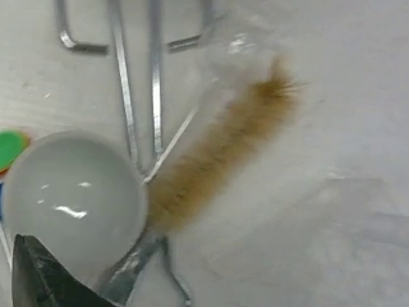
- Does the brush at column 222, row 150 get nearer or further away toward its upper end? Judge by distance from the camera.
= further away
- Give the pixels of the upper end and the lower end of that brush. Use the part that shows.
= column 300, row 70 and column 151, row 222
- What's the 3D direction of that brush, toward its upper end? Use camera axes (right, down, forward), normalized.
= x=0.64, y=-0.70, z=0.33
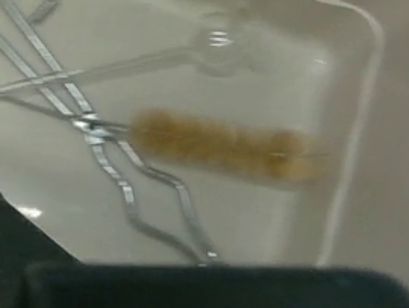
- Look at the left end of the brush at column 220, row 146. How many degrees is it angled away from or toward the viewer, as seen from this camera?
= 16° toward the viewer
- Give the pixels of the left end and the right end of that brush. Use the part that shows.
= column 127, row 128 and column 322, row 167
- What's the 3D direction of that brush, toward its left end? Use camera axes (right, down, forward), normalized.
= x=-0.95, y=-0.19, z=-0.26
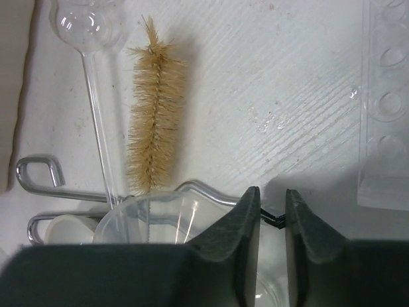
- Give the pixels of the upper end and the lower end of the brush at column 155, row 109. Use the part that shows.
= column 160, row 19 and column 151, row 194
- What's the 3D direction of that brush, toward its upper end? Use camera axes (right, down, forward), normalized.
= x=0.07, y=-0.99, z=-0.13
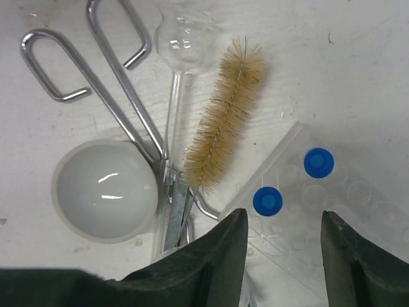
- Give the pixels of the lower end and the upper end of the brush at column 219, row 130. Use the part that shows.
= column 187, row 215 and column 253, row 42
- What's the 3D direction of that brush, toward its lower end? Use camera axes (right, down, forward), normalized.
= x=-0.35, y=0.94, z=0.02
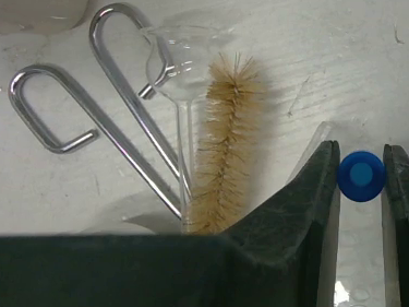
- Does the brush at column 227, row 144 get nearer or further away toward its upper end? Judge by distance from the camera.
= nearer
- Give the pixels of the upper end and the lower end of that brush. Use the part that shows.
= column 242, row 56 and column 212, row 235
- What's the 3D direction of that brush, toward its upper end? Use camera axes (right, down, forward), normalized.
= x=0.14, y=-0.98, z=-0.16
